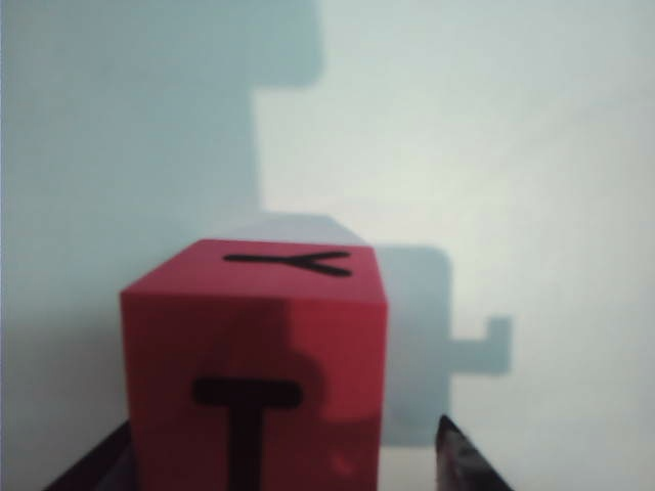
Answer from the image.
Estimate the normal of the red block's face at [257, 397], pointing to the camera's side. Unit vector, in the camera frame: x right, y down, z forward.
x=0.00, y=0.23, z=-0.97
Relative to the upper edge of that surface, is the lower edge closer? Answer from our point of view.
nope
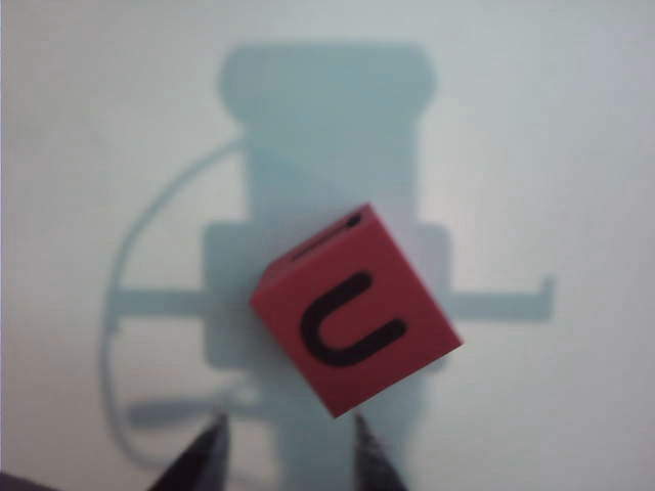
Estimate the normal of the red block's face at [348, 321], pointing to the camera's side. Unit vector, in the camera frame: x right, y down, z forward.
x=-0.04, y=0.14, z=-0.99
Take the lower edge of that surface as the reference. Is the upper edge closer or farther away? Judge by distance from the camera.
closer
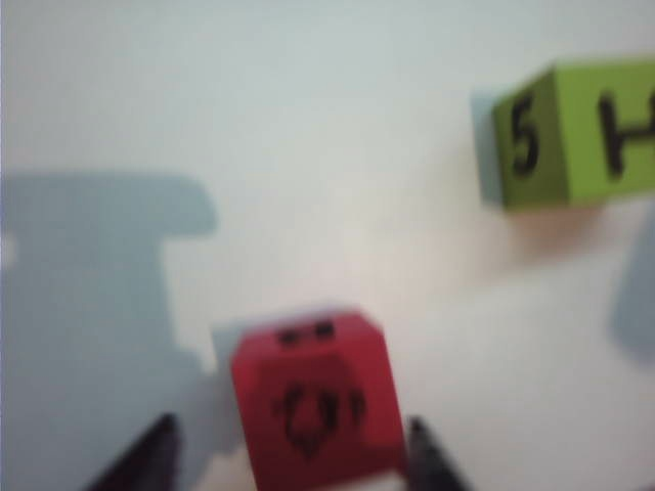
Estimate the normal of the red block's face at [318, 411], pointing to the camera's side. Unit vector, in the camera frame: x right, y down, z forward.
x=0.11, y=-0.01, z=-0.99
